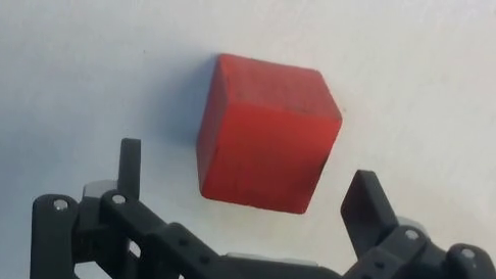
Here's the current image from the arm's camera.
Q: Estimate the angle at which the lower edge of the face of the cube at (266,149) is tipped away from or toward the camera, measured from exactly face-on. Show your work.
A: Normal (right, down, forward): (0.10, 0.47, -0.88)
Result: 29° away from the camera.
